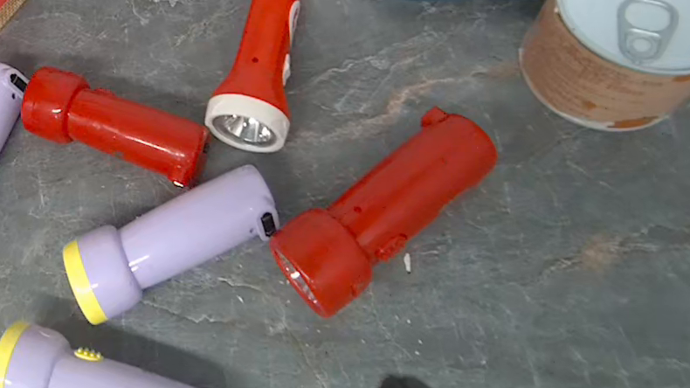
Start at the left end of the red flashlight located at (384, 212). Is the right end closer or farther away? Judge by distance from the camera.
farther away
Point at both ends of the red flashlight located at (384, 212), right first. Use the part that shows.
(480, 128) and (295, 289)
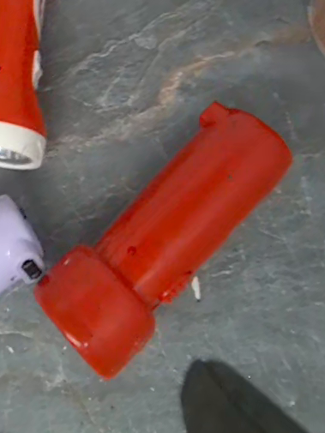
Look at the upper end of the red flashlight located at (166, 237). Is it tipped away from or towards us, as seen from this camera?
away
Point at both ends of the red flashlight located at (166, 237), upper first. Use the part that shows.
(268, 125) and (69, 344)
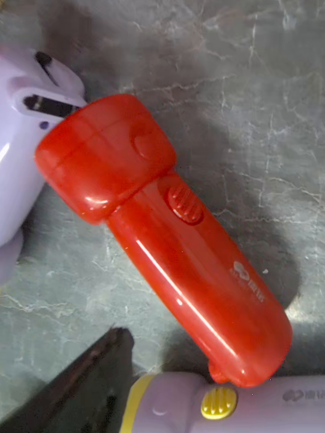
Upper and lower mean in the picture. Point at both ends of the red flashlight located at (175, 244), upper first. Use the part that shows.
(73, 113) and (274, 372)
